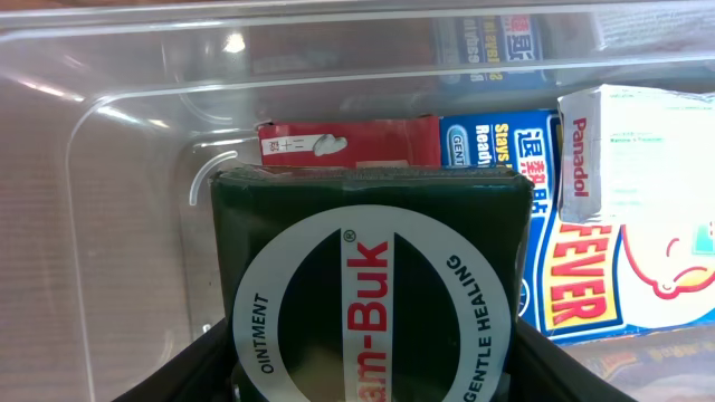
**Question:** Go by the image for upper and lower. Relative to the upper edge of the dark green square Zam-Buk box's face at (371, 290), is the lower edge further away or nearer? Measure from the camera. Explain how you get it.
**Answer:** Normal (right, down, forward): x=-0.05, y=0.19, z=-0.98
Result: Further away.

